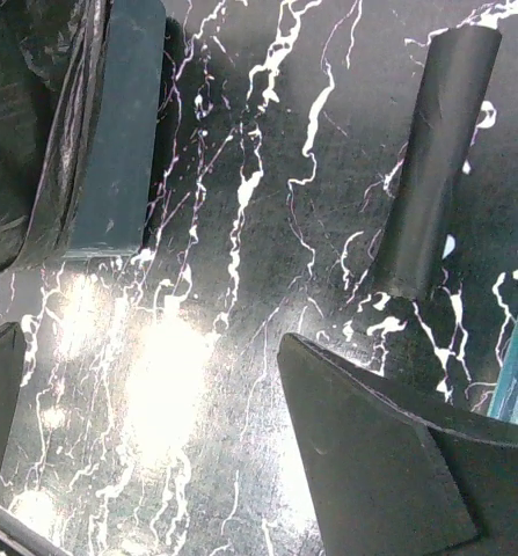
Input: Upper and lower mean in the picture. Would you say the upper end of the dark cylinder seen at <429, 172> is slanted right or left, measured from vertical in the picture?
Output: Right.
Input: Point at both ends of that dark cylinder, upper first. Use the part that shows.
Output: <468, 26> and <397, 296>
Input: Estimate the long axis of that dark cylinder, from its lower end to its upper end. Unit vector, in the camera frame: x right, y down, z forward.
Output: x=0.23, y=-0.97, z=0.00
